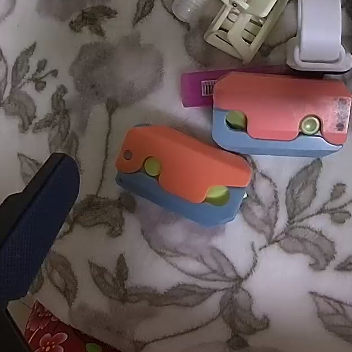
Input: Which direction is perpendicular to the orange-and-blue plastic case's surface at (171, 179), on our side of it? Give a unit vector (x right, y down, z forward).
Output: (-0.33, 0.21, -0.92)
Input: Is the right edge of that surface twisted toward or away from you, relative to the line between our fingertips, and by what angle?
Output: toward me by 12°
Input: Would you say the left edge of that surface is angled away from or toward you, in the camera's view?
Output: away from me
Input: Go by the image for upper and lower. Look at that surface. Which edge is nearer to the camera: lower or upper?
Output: the upper edge
